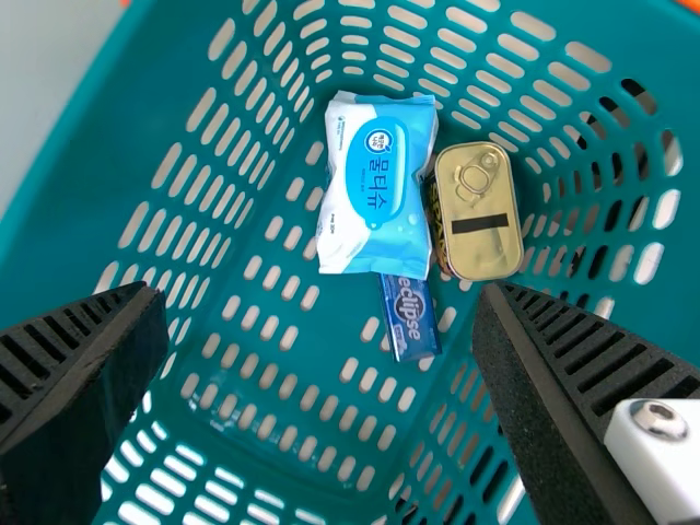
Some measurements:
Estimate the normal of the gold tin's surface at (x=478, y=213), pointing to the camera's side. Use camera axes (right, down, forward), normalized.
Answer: (-0.01, -0.02, -1.00)
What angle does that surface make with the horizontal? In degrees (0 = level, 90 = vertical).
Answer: 2°
